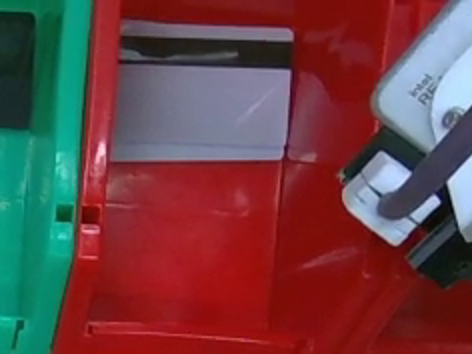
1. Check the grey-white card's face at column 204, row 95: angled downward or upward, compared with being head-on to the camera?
Upward
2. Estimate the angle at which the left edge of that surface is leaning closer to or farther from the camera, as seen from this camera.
19° closer to the camera
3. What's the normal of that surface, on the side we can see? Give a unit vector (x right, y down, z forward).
[0.35, -0.22, -0.91]
